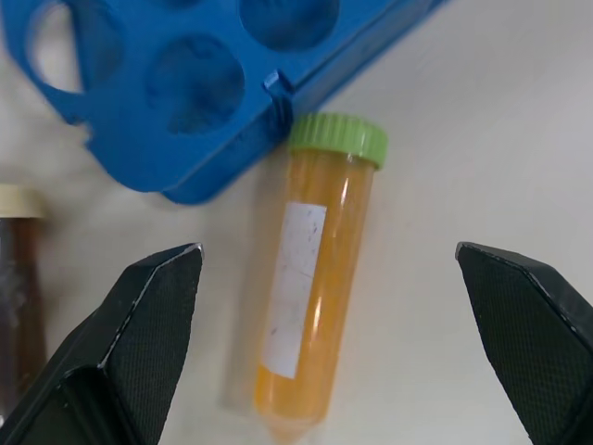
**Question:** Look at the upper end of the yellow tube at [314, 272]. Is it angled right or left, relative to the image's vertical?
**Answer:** right

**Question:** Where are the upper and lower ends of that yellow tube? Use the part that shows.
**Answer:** [341, 116] and [285, 444]

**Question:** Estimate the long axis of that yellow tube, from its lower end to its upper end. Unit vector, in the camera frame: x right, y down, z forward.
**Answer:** (0.16, -0.99, -0.05)

